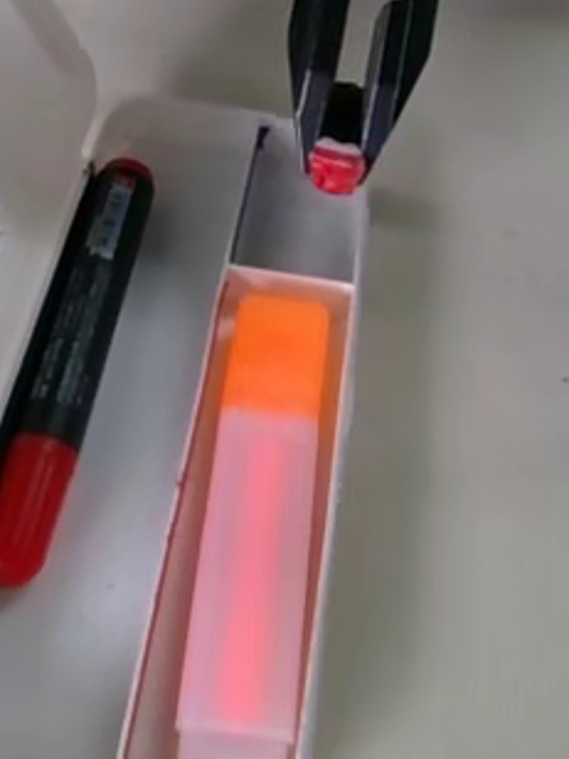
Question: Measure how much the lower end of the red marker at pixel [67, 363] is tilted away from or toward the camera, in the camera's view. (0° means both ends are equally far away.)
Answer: toward the camera by 27°

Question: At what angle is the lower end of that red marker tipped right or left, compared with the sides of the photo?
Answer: left by 17°

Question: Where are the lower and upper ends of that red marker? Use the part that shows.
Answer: [1, 587] and [129, 159]

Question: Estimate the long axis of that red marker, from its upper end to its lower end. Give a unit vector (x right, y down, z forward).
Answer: x=-0.13, y=0.88, z=-0.46

